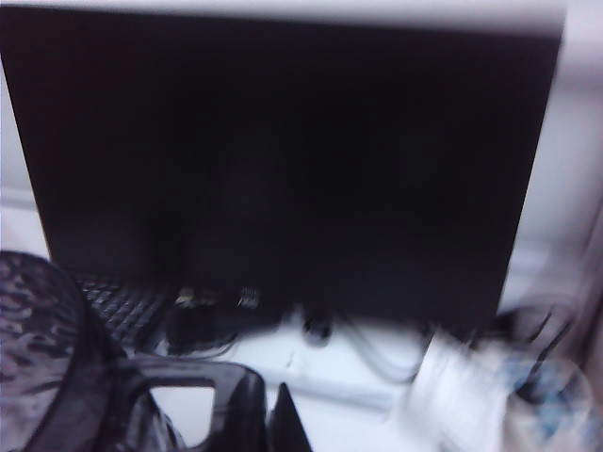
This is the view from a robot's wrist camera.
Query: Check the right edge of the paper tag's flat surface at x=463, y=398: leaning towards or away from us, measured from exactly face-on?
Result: away from us
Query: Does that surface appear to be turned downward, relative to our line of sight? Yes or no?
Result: no
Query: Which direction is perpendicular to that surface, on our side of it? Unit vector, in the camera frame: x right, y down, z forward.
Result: [0.36, -0.79, -0.50]
